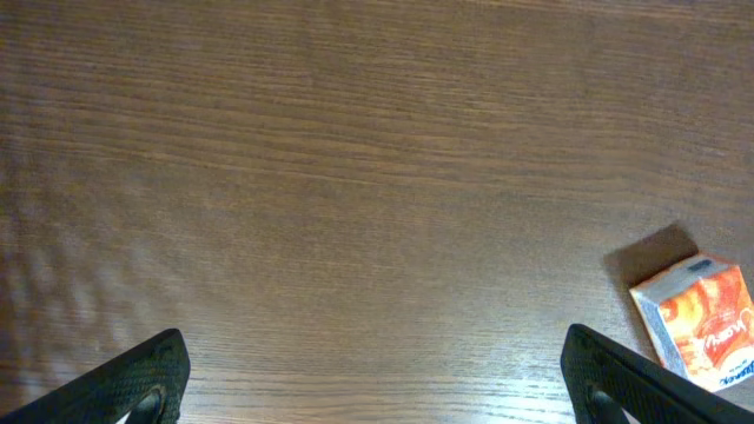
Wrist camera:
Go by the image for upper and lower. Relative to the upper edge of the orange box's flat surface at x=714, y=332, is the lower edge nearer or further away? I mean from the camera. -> Further away.
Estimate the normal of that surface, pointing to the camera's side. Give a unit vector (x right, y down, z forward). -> (0.04, 0.10, -0.99)
